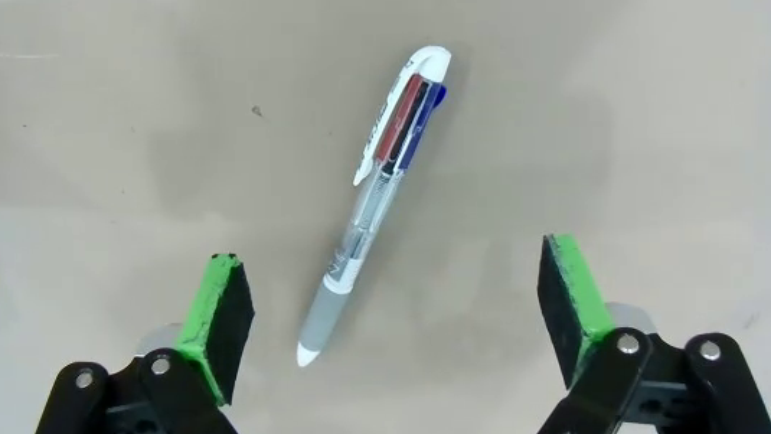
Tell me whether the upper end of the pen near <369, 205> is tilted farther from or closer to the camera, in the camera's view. Closer to the camera.
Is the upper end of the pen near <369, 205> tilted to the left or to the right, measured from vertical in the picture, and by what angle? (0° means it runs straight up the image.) To the right by 22 degrees.
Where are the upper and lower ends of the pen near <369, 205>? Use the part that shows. <432, 43> and <304, 367>
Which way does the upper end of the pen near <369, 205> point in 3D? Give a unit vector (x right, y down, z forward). x=0.33, y=-0.77, z=-0.55
